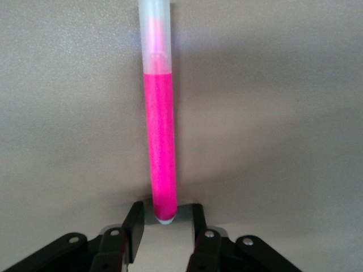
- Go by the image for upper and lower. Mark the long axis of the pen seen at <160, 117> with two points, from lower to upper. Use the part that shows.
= <166, 224> and <153, 0>
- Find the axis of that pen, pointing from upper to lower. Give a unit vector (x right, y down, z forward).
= (0.02, 0.94, 0.33)
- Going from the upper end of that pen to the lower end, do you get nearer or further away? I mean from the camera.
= Further away.
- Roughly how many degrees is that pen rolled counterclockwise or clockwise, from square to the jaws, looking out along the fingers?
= 1 degree CCW.
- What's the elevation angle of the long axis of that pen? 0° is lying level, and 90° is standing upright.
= 0 degrees.
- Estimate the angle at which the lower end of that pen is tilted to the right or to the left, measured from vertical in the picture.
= 3 degrees right.
